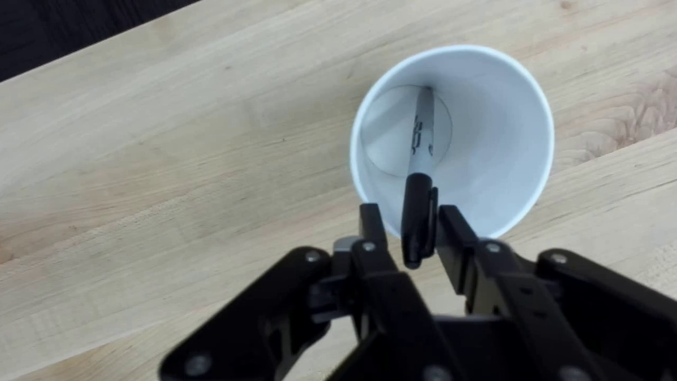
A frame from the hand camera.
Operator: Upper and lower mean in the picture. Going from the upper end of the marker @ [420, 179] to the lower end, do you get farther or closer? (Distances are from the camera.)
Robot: closer
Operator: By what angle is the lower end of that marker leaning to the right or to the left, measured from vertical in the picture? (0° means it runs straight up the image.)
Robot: 2° to the left
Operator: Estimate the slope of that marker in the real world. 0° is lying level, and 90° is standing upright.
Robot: 52°
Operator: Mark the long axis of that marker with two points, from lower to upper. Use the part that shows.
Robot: [417, 269] and [423, 87]
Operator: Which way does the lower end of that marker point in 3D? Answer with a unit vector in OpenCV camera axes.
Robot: [-0.16, 0.74, -0.65]
